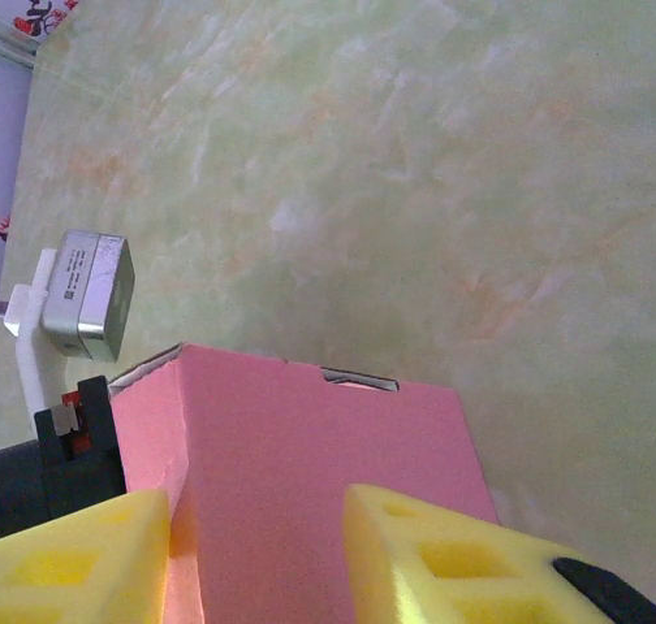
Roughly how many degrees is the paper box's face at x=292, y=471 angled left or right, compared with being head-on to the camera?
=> Right by 47 degrees
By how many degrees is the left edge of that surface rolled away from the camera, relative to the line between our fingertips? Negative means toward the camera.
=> -42
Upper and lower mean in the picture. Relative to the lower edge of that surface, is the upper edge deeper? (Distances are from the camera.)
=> Yes
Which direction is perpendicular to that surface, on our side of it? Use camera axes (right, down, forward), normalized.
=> x=0.74, y=-0.44, z=-0.51
